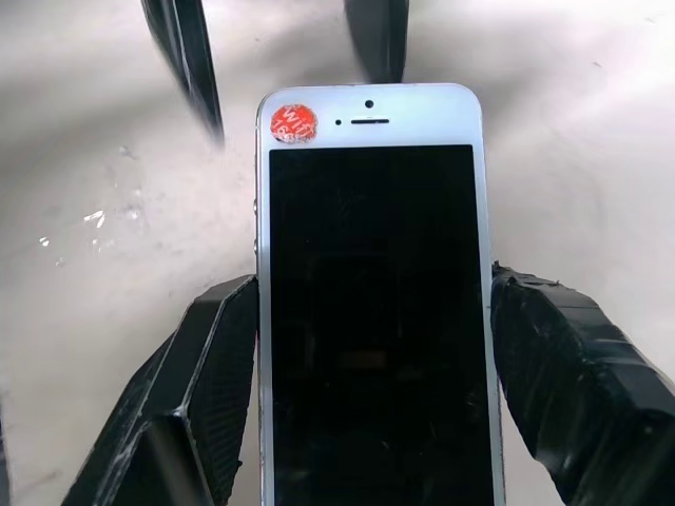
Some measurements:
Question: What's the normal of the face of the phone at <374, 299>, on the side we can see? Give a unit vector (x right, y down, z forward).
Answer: [0.01, -0.20, -0.98]

